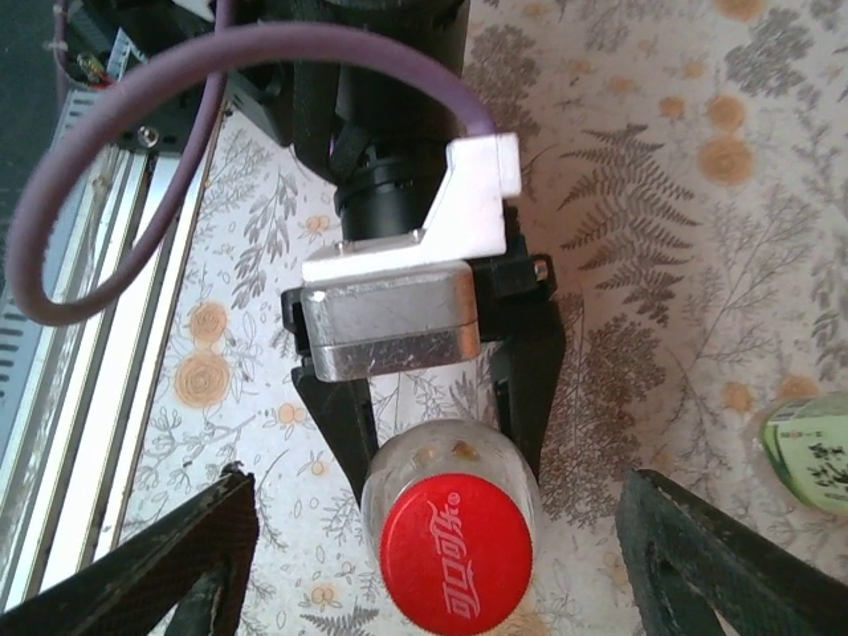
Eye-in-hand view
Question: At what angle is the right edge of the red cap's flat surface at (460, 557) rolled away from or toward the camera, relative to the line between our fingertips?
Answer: 1° toward

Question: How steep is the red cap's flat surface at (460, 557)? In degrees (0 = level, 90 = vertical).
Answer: 2°

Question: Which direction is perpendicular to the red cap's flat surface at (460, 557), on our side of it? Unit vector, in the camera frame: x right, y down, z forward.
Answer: (-0.04, -0.20, -0.98)

